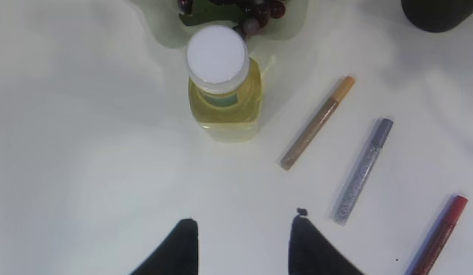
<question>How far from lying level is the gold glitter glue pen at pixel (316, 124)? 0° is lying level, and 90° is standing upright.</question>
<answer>1°</answer>
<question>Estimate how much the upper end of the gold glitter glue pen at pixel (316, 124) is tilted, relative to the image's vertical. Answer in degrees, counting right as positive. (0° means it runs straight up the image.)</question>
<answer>37</answer>
